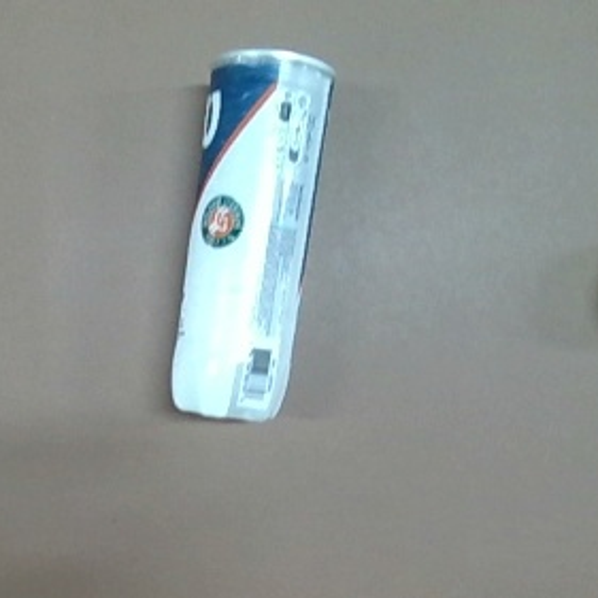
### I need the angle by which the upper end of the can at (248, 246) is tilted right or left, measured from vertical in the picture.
7° right.

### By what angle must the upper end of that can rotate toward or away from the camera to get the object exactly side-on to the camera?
Turn it 5° toward the camera.

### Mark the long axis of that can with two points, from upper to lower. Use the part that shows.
(273, 50) and (227, 419)

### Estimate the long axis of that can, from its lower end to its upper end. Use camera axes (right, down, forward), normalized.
x=0.12, y=-0.99, z=0.04

